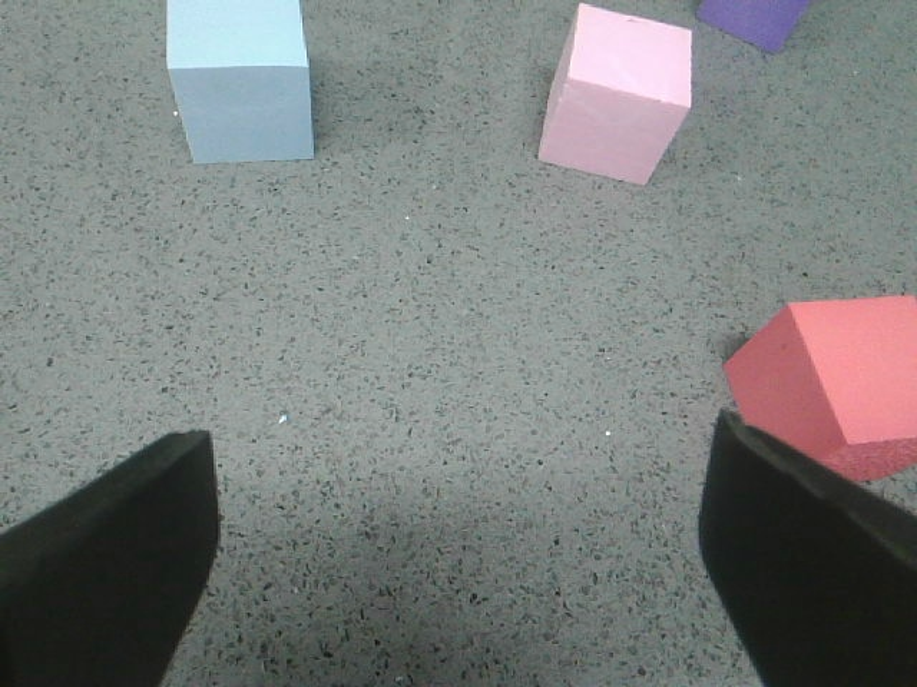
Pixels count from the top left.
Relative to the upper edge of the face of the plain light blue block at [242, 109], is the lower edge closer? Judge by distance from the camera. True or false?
false

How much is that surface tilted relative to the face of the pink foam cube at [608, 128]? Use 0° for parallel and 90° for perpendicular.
24°

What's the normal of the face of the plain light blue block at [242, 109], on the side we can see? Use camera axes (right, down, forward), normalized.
x=0.20, y=0.88, z=-0.44

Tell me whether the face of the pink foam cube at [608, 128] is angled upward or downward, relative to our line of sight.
downward

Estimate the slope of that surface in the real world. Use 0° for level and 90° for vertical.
90°

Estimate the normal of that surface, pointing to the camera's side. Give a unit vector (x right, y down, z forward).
x=-0.20, y=0.85, z=-0.49

